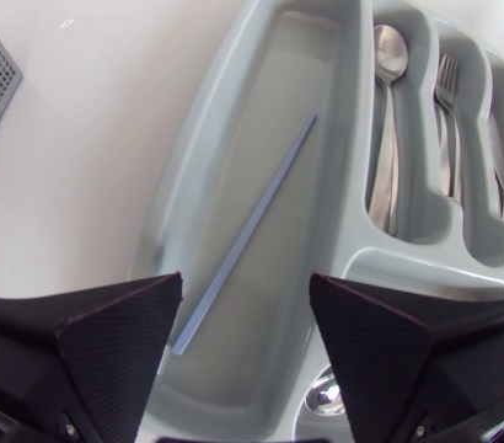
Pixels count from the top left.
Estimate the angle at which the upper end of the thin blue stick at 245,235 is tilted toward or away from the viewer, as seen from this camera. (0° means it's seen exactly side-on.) Away by 17°
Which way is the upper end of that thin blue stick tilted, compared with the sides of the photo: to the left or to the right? Right
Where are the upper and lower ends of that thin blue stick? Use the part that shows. 314,114 and 175,354
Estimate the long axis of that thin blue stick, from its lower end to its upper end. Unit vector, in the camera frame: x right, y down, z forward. (0.48, -0.83, 0.28)
